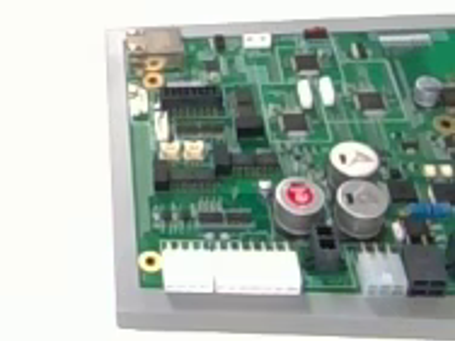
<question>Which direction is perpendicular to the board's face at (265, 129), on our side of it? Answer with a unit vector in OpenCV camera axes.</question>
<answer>(0.06, -0.62, -0.78)</answer>
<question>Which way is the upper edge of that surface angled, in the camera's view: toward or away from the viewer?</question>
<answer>Away</answer>
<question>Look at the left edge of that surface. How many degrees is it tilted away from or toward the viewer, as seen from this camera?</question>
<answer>6° toward</answer>
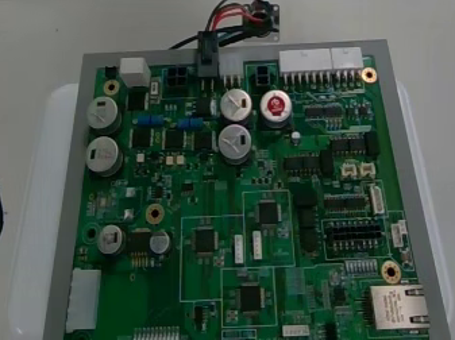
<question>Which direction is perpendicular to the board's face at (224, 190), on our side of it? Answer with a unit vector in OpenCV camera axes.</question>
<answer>(-0.06, -0.17, -0.98)</answer>
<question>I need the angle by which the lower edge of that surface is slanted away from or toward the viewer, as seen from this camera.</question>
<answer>8° toward</answer>
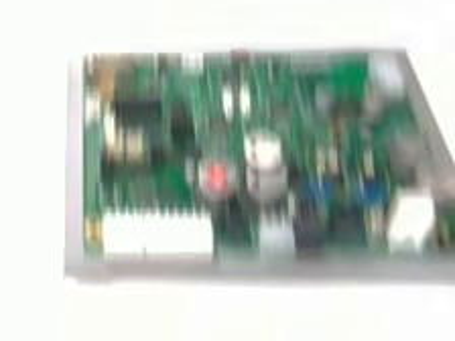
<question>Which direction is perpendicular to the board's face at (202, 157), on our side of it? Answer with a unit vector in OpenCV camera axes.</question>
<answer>(0.14, -0.67, -0.73)</answer>
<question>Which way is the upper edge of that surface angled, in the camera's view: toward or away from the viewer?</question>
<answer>Away</answer>
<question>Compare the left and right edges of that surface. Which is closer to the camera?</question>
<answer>Left</answer>
